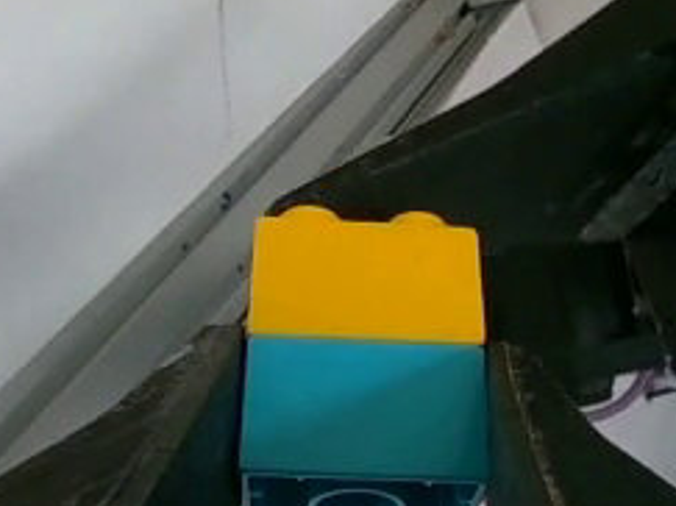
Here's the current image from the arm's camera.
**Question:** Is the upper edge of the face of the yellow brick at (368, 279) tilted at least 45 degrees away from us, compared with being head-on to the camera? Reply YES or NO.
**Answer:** NO

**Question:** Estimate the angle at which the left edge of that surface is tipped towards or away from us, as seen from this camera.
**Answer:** 5 degrees towards us

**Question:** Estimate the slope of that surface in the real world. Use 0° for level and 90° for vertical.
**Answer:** 53 degrees

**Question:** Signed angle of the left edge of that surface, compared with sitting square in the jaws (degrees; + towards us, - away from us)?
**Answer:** 6

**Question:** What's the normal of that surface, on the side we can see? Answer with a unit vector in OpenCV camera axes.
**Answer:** (0.05, -0.58, -0.81)

